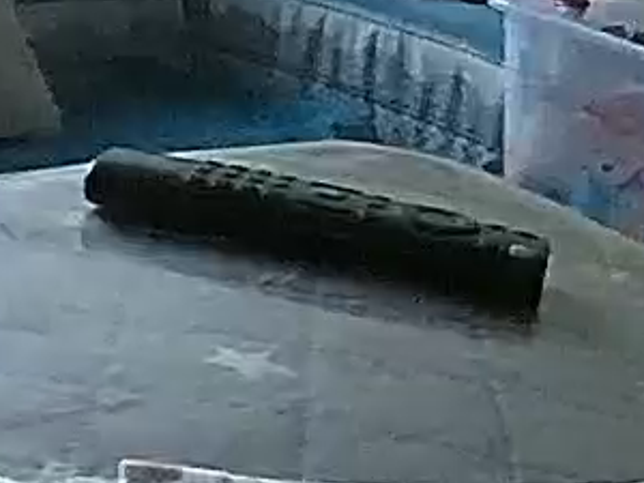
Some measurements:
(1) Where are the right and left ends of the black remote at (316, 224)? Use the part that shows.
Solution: (545, 280) and (84, 179)
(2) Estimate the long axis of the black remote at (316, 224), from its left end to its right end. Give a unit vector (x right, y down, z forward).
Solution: (0.97, 0.19, -0.14)
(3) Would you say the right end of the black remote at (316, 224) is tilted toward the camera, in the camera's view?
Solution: Yes.
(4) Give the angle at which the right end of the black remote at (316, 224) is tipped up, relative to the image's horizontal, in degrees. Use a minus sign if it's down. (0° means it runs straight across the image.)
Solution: -12
